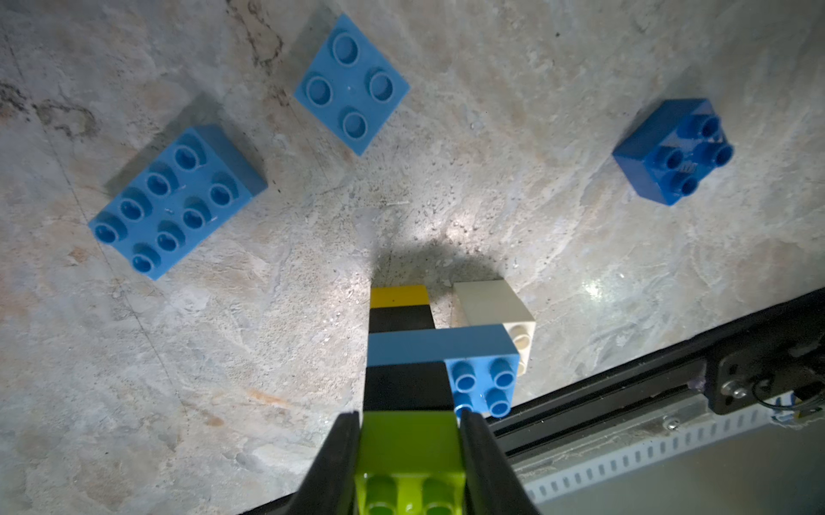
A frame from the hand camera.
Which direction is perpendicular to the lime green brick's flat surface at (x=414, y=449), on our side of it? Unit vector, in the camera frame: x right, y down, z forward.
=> [0.01, -0.90, -0.43]
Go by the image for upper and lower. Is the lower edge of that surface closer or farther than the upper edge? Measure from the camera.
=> Closer.
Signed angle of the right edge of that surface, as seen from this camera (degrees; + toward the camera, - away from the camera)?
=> -1
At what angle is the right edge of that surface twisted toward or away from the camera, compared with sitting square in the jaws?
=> 0°.
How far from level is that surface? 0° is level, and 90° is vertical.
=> 90°.
